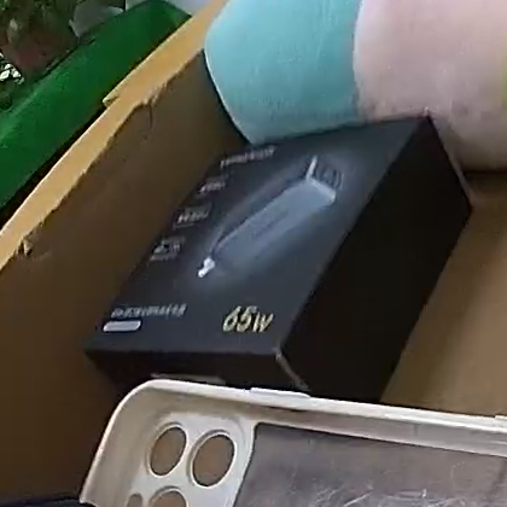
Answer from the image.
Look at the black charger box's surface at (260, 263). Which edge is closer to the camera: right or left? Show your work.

Normal (right, down, forward): (-0.55, -0.68, -0.48)
Result: The right edge

